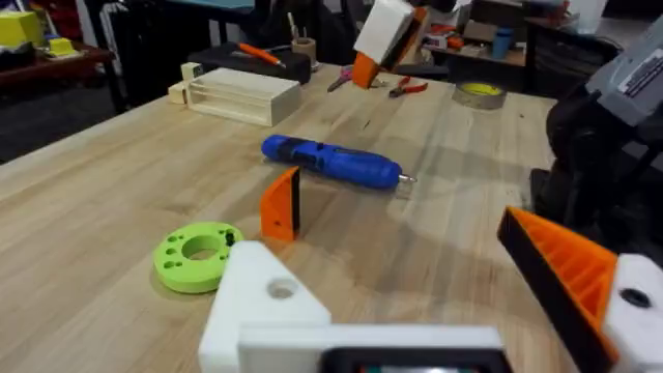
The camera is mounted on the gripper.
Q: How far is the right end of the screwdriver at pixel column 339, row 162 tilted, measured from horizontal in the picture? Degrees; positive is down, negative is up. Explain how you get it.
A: Ends: right column 415, row 182; left column 262, row 143
Result: 14
